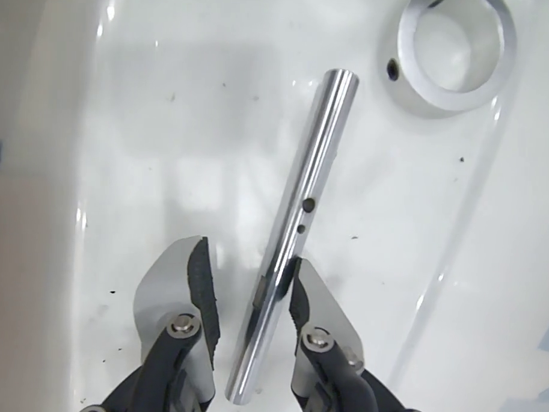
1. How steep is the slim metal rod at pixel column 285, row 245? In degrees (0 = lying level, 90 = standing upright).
2 degrees.
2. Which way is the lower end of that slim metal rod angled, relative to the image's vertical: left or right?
Left.
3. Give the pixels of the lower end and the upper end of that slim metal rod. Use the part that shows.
column 234, row 403 and column 341, row 69
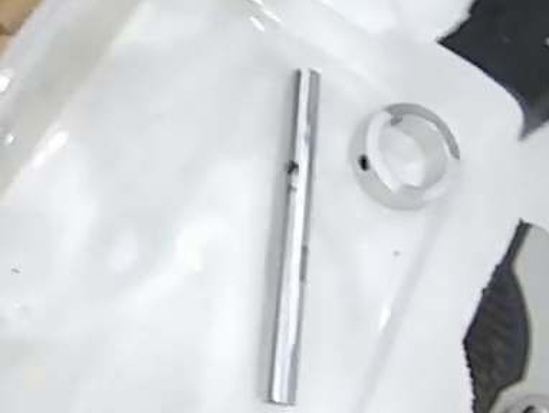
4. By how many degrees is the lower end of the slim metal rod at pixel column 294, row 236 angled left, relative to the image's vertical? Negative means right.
5
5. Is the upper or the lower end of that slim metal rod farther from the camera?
The upper end.
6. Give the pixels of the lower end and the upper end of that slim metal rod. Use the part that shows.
column 280, row 405 and column 308, row 69
